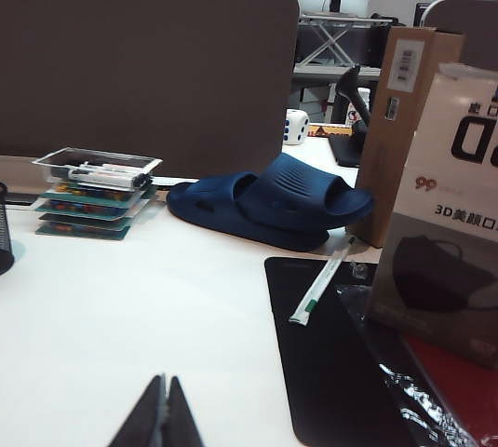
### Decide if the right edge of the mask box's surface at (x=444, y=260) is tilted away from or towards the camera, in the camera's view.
Towards

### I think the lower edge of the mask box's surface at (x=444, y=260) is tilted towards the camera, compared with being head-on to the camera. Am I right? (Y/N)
N

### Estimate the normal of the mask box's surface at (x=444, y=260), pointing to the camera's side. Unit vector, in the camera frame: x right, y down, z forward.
[-0.56, 0.31, -0.77]

